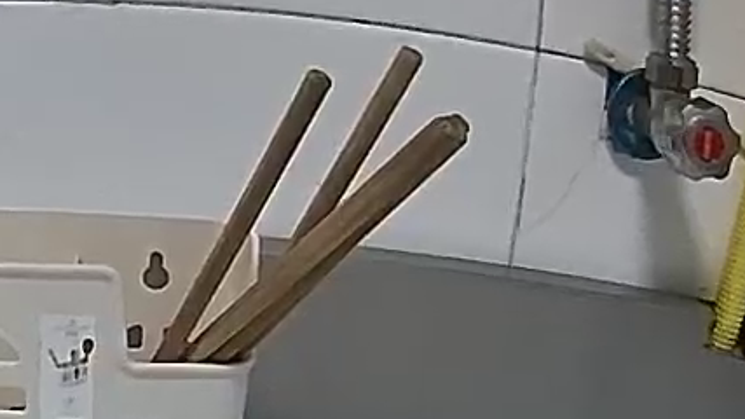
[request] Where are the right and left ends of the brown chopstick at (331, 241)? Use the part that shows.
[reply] (460, 116) and (200, 367)
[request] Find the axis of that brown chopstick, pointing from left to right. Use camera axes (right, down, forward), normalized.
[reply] x=0.64, y=-0.61, z=-0.47
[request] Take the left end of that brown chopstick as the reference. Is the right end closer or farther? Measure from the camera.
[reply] Closer.
